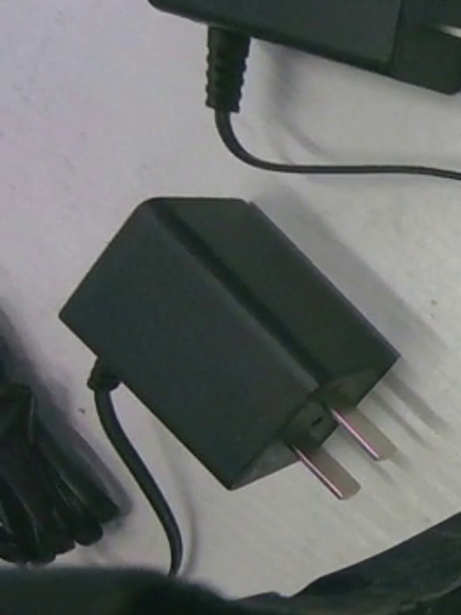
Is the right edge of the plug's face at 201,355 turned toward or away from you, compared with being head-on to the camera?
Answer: Toward.
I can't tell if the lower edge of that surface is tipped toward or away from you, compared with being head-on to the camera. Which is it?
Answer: Away.
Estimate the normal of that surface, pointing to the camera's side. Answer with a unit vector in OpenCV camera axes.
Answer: x=-0.66, y=0.12, z=-0.75
